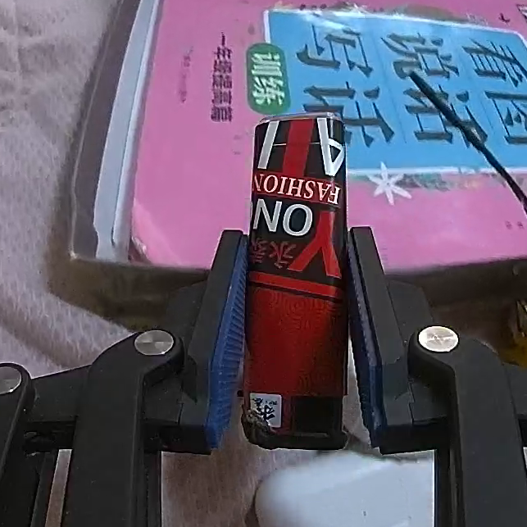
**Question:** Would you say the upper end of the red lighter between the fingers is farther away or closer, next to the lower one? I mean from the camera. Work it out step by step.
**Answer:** Ends: upper (300, 115); lower (292, 448)
Axis, lower to upper (right, down, forward): x=0.04, y=-0.98, z=0.17
Result: farther away

